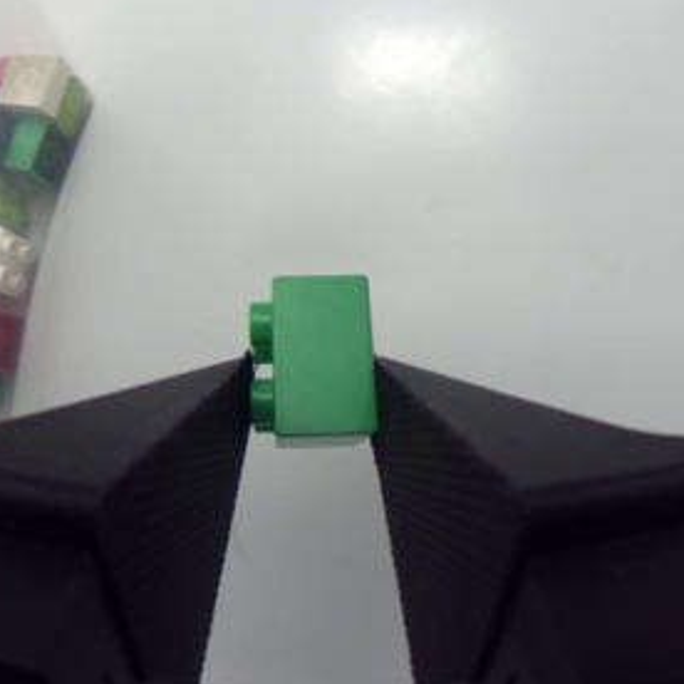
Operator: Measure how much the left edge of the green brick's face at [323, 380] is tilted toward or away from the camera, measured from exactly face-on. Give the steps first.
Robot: Normal (right, down, forward): (0.09, -0.34, -0.93)
Result: 4° toward the camera.
